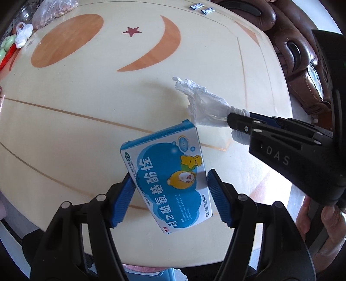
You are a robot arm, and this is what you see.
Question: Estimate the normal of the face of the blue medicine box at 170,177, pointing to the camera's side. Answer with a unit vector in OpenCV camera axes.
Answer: x=0.14, y=0.27, z=-0.95

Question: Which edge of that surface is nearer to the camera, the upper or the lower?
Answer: Upper

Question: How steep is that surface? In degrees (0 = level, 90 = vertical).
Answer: 23 deg

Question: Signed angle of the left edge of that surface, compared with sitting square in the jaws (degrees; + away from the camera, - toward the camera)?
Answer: -7

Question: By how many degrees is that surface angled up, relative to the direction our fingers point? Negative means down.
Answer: 0

